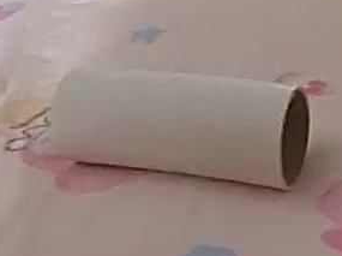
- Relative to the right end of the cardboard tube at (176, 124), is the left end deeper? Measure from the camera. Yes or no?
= Yes
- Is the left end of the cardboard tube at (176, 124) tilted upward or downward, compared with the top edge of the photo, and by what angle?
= Up by 7°
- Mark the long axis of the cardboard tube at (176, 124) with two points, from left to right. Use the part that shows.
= (43, 111) and (308, 146)
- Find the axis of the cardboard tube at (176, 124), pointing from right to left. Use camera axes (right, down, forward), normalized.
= [-0.90, -0.11, 0.42]
